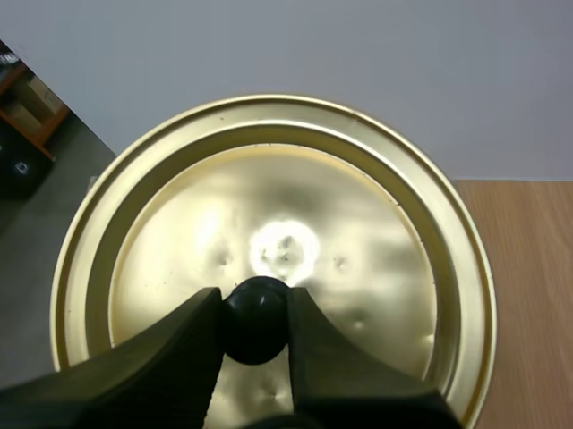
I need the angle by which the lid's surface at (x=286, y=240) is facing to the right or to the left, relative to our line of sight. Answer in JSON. {"direction": "left", "degrees": 4}
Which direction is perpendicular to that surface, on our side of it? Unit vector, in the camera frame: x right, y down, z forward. (-0.07, -0.19, -0.98)
